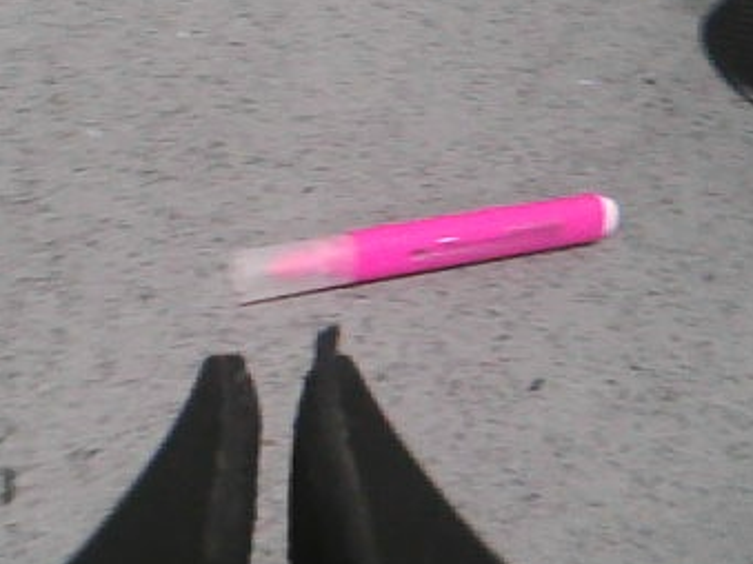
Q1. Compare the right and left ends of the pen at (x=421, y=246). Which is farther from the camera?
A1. the right end

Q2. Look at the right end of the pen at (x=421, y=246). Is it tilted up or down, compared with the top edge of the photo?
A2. up

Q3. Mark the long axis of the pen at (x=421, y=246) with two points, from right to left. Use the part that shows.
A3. (x=618, y=211) and (x=232, y=280)

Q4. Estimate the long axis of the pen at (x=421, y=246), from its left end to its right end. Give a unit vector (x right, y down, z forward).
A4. (0.89, -0.18, 0.42)

